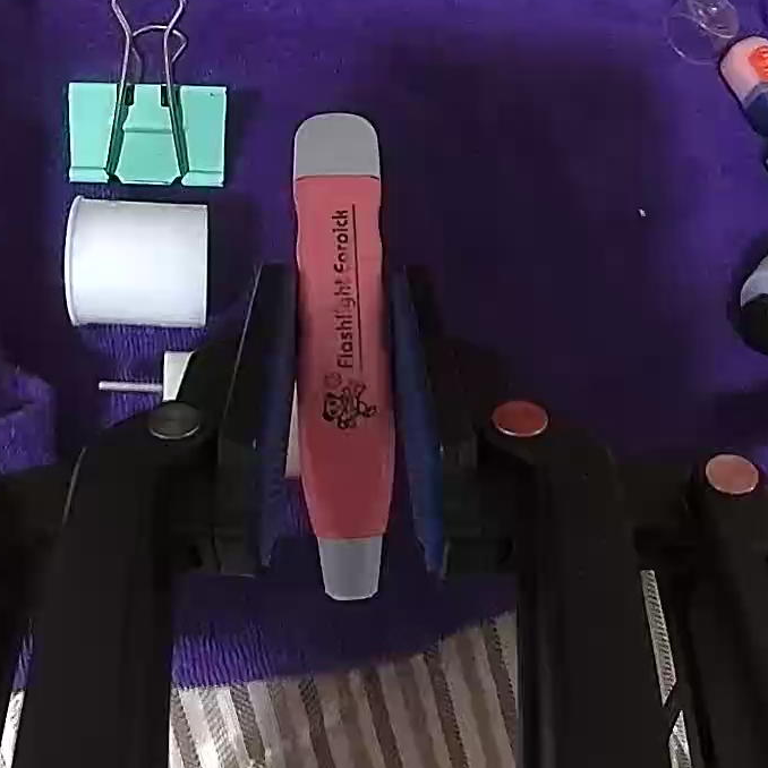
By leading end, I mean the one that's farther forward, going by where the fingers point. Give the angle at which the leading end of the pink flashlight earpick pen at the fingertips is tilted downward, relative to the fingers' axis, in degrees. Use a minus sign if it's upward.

-49

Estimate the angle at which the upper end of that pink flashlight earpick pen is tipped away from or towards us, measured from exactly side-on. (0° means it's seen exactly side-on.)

Away by 6°.

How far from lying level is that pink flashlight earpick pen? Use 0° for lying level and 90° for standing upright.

6°.

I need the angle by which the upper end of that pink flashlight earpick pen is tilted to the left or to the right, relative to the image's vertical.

Left by 3°.

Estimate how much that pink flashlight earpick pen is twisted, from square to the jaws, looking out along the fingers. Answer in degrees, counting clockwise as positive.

-3

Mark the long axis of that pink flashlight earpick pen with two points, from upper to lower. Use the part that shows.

(333,113) and (354,600)

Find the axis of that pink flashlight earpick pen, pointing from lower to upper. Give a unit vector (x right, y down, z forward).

[-0.06, -1.00, 0.05]

